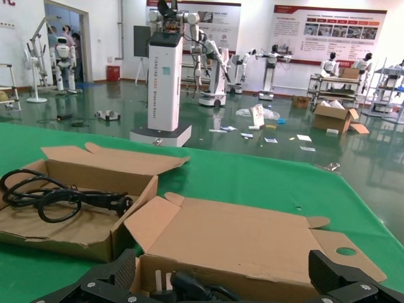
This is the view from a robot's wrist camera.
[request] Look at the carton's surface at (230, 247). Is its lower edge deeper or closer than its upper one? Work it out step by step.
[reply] Normal (right, down, forward): (0.14, -0.98, -0.15)
Result: Closer.
